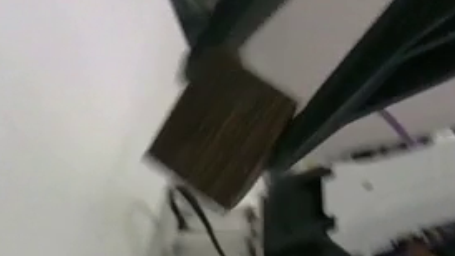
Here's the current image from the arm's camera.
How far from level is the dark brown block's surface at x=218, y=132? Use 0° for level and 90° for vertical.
80 deg
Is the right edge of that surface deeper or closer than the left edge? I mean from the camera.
closer
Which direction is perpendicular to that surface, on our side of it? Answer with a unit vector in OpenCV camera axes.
(-0.17, -0.14, -0.98)
